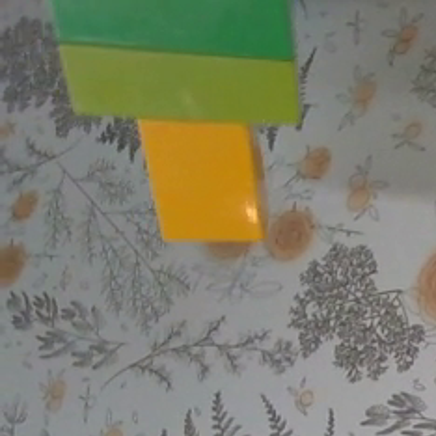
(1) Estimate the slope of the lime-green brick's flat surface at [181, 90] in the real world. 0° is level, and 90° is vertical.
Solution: 57°
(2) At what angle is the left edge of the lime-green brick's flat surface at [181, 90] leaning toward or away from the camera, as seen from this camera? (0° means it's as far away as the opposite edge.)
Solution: 5° away
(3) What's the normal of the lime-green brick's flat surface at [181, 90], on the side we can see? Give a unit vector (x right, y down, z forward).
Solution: [-0.06, 0.18, -0.98]
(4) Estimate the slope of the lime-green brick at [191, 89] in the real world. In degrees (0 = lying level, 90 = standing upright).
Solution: 39°
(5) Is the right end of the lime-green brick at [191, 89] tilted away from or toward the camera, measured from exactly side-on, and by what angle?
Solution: 5° toward
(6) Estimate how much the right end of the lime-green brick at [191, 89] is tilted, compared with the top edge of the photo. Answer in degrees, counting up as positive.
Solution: -4
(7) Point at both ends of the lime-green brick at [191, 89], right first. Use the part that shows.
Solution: [299, 96] and [66, 79]
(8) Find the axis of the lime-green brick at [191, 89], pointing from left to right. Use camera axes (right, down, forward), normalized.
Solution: [1.00, -0.05, -0.07]
